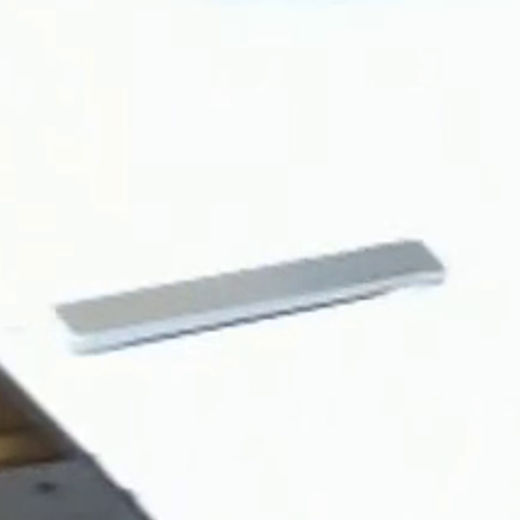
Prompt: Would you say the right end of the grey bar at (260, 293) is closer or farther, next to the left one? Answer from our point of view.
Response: Farther.

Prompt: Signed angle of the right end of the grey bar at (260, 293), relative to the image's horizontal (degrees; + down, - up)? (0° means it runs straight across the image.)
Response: -11

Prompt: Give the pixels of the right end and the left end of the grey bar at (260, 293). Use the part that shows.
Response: (439, 258) and (65, 332)

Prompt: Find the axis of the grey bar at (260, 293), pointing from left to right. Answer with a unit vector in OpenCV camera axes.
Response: x=0.89, y=-0.26, z=0.37

